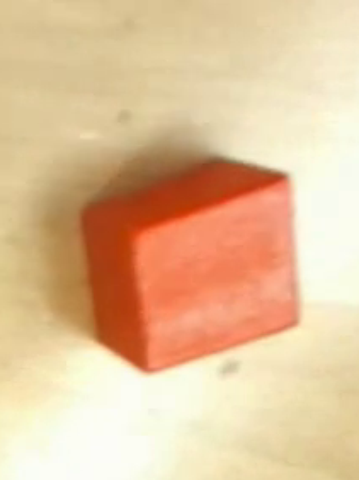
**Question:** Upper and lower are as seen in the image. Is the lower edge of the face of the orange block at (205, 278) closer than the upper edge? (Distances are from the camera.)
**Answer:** no

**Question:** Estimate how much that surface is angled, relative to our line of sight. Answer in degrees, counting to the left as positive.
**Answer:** -26

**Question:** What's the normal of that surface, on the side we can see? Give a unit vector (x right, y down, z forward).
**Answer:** [0.42, 0.19, -0.89]

